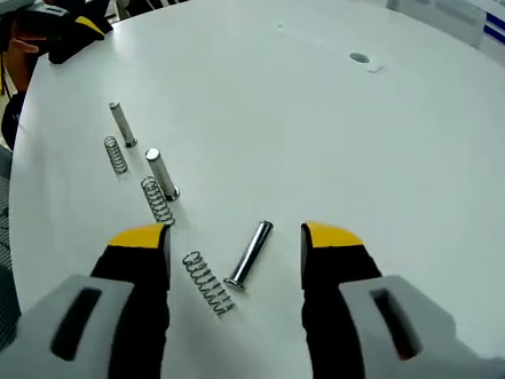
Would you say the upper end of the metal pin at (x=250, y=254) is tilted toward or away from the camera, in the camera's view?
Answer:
away
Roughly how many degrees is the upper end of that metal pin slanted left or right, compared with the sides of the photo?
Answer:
right by 28 degrees
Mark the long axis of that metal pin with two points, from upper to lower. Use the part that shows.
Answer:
(x=267, y=221) and (x=233, y=286)
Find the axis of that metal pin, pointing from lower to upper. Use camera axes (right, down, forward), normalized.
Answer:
x=0.41, y=-0.73, z=0.55
